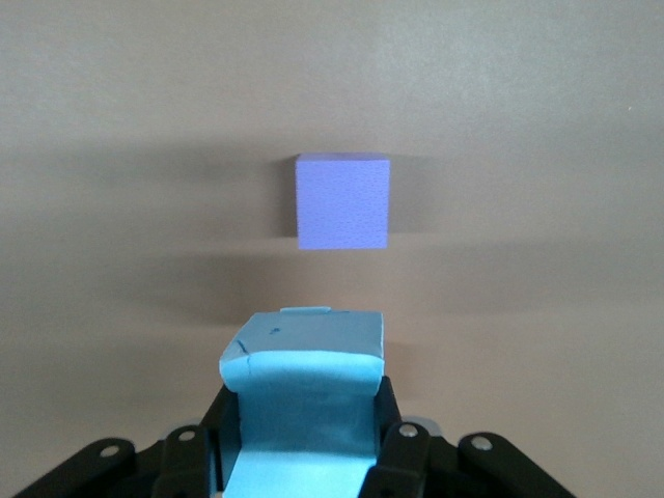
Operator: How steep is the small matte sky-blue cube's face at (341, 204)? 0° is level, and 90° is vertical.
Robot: 1 deg.
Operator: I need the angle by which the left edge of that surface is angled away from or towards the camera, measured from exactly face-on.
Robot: 2 deg towards.
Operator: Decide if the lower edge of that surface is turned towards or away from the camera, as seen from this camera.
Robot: Away.
